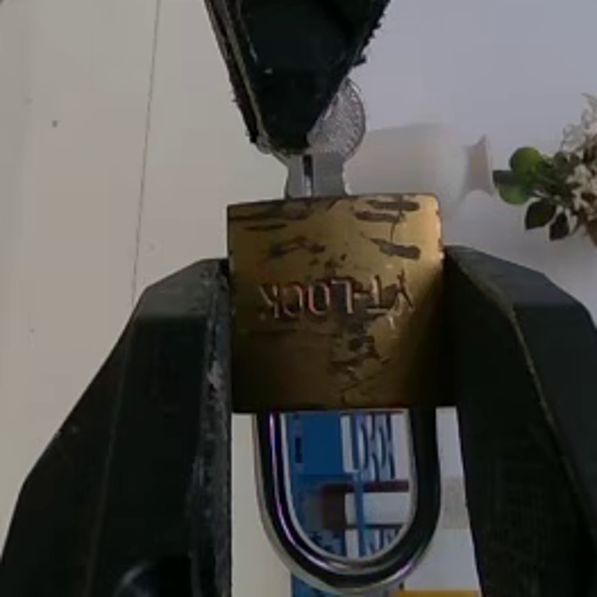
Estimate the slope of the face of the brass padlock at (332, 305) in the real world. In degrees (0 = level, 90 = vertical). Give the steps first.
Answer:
Normal (right, down, forward): [-0.07, 0.00, -1.00]
Up: [0.97, -0.09, -0.23]
Result: 81°.
